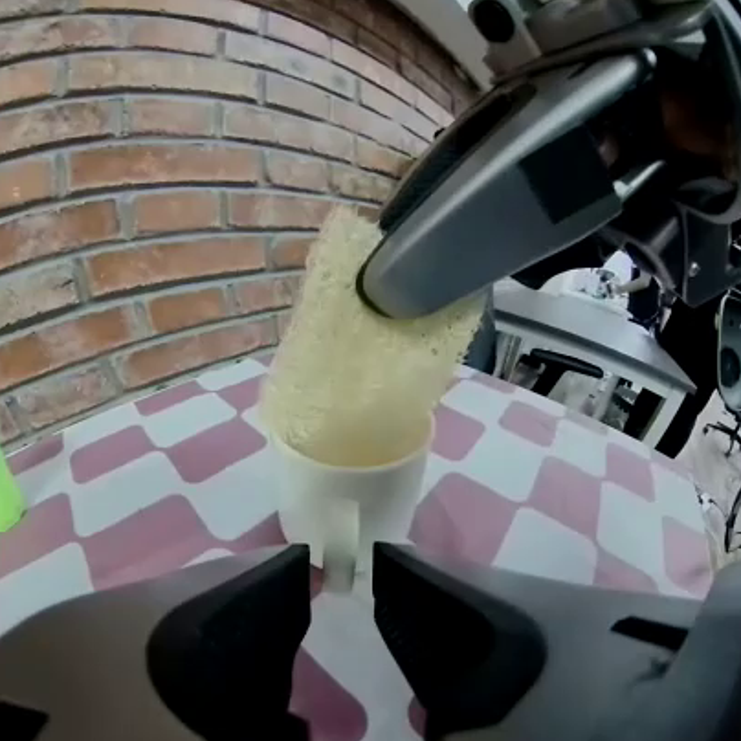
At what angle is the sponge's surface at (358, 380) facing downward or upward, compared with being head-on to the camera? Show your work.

Normal (right, down, forward): [0.09, 0.29, -0.95]
Result: Down by 19°

